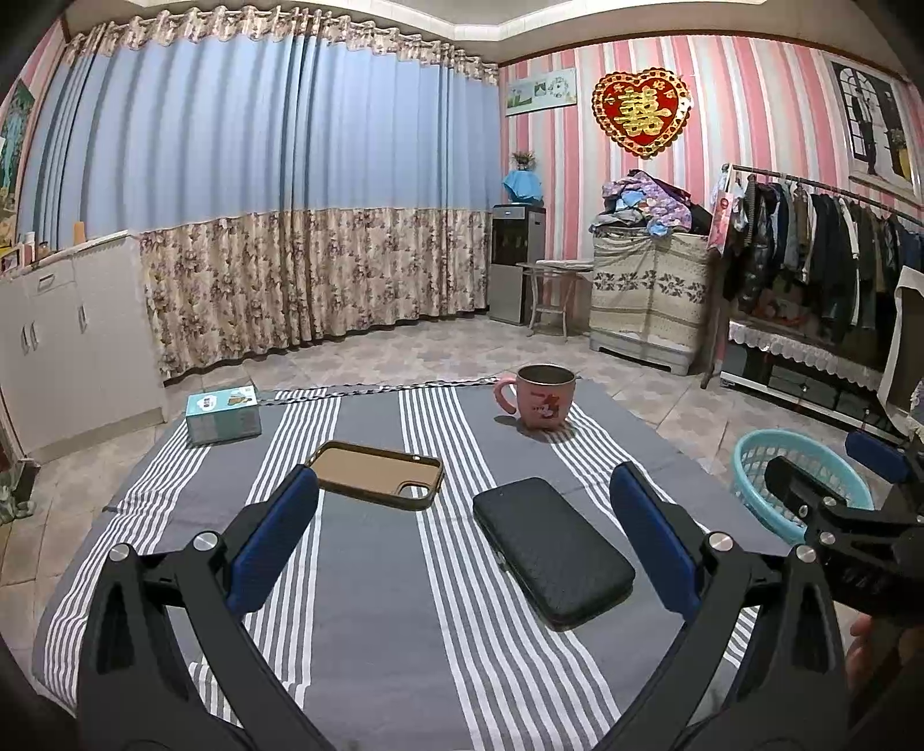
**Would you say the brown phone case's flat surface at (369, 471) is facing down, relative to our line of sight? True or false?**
False.

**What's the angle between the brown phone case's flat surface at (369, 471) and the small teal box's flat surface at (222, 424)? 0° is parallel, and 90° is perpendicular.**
86°.

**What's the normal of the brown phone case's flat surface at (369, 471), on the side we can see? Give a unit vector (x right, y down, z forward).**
[0.01, -0.92, -0.38]

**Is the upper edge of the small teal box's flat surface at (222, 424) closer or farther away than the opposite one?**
Closer.

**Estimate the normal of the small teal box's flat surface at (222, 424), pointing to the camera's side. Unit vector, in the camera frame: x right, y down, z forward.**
[0.59, 0.26, -0.76]

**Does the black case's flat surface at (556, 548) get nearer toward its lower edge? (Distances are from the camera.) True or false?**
True.

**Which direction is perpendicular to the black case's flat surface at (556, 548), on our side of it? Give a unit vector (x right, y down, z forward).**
[-0.01, -0.93, -0.38]

